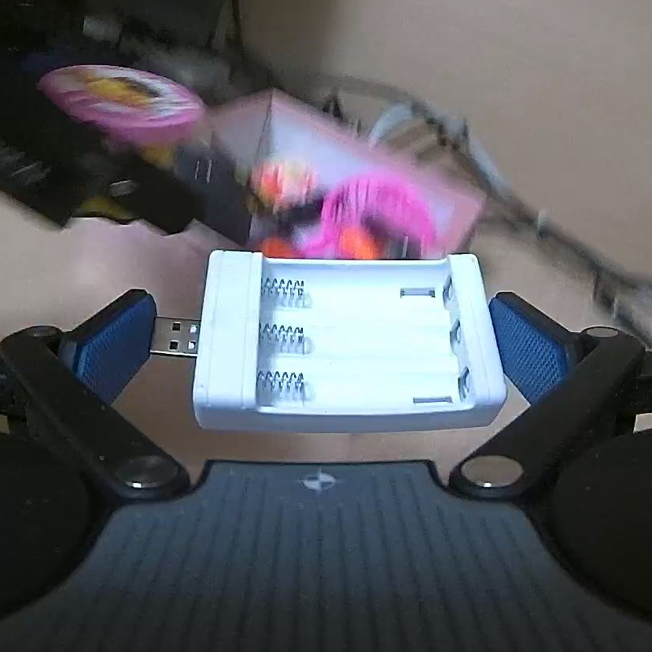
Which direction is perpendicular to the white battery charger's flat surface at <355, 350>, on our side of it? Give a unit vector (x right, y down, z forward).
[0.02, -0.54, -0.84]
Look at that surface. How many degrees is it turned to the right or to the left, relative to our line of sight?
4° right.
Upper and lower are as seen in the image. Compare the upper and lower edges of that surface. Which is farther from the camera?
Upper.
